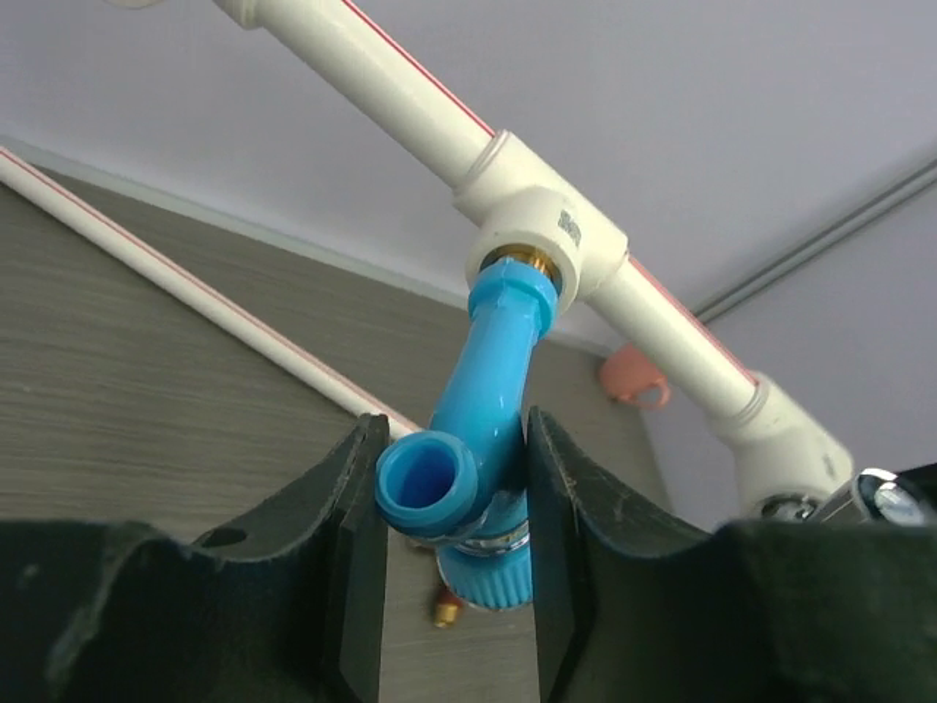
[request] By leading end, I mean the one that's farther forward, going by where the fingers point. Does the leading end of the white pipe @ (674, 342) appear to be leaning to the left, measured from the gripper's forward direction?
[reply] yes
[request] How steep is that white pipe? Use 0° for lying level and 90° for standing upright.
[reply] 2 deg
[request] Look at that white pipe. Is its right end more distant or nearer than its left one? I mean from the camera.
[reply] more distant
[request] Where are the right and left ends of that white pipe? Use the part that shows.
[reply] (743, 410) and (609, 278)
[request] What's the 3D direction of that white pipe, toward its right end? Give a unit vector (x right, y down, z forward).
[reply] x=0.74, y=0.62, z=0.27
